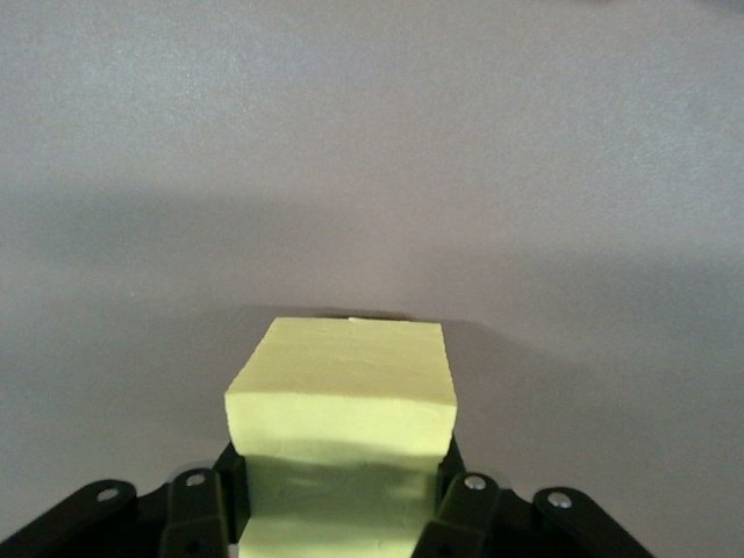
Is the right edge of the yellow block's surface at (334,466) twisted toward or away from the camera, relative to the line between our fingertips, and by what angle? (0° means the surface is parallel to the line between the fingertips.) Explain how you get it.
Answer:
Normal (right, down, forward): [-0.04, 0.24, -0.97]
Line between the fingertips: [1.00, -0.02, -0.01]
Result: 2 deg toward the camera
